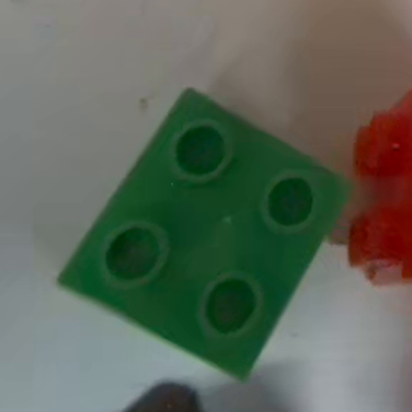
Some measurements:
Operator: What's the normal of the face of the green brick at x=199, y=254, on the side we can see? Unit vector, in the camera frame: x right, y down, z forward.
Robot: [0.04, -0.06, -1.00]
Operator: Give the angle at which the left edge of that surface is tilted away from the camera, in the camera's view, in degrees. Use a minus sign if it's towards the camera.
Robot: -2
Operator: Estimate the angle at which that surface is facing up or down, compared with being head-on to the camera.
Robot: up by 1 deg
